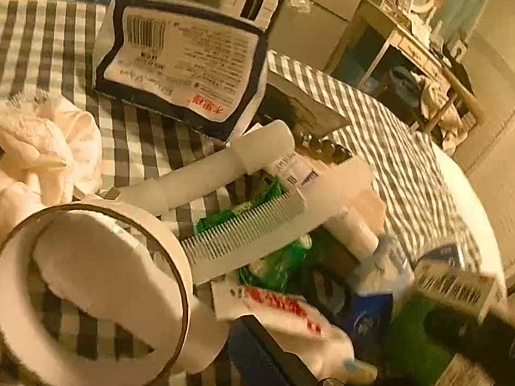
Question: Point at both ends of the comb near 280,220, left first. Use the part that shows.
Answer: 187,268 and 369,166

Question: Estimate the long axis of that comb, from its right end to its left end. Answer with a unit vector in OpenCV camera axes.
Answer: x=-0.81, y=0.39, z=-0.43

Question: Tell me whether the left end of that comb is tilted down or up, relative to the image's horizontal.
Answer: down

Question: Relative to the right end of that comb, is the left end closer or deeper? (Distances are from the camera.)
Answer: closer

